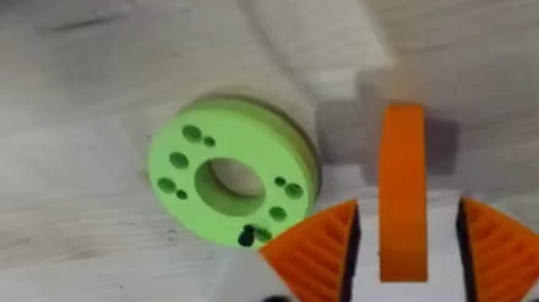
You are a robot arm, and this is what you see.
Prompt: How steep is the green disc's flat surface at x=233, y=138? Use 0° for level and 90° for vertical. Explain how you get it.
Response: Normal (right, down, forward): [-0.27, 0.46, -0.85]
Up: [-0.28, 0.46, -0.84]
Result: 1 degree

